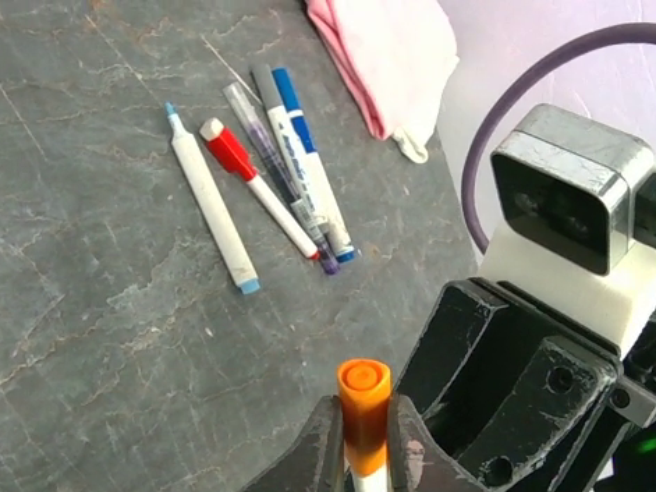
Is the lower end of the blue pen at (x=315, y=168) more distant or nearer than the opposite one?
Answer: Nearer.
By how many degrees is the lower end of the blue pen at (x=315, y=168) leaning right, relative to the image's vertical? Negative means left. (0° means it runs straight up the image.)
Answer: 20
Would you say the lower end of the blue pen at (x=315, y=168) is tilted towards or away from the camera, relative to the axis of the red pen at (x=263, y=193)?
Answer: Towards.
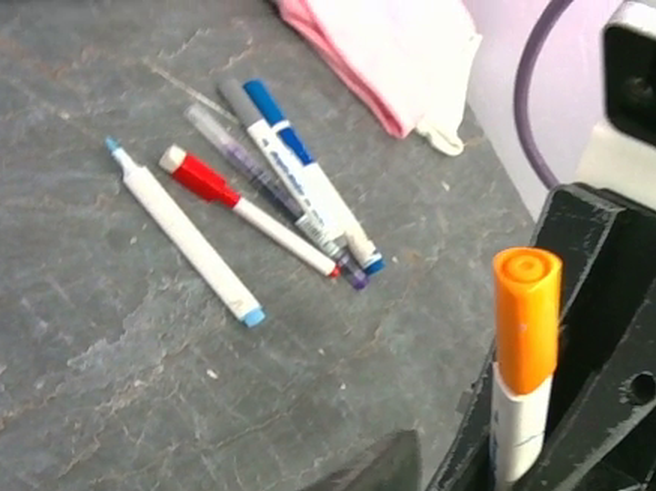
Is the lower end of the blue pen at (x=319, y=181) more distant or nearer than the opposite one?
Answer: Nearer.
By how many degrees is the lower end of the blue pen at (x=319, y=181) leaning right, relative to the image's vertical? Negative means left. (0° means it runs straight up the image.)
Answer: 35
